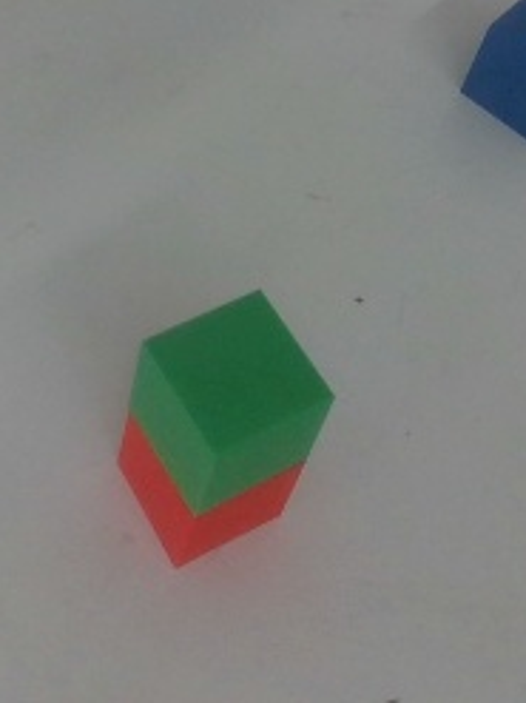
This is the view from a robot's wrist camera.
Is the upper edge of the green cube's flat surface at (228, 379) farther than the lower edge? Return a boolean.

True

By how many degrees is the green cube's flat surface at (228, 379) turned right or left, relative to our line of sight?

Right by 8 degrees

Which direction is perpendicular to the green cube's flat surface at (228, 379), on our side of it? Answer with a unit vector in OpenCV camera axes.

x=0.15, y=-0.40, z=-0.91

